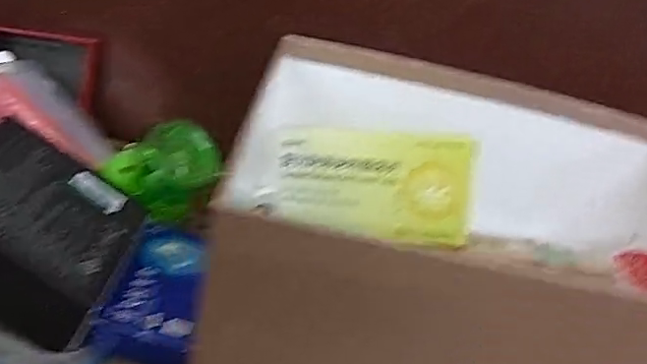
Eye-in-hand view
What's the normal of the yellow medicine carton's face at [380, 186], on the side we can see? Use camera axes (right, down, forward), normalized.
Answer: [-0.09, 0.18, -0.98]
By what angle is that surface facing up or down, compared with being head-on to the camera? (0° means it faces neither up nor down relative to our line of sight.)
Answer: Down by 11 degrees.
